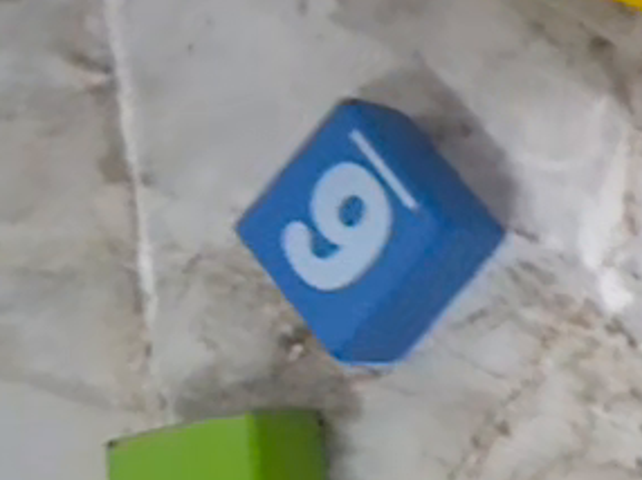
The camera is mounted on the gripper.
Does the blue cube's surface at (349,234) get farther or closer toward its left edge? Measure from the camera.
Farther.
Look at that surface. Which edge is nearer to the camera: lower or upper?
Lower.
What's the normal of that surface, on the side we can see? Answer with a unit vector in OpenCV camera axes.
(-0.66, -0.11, -0.75)
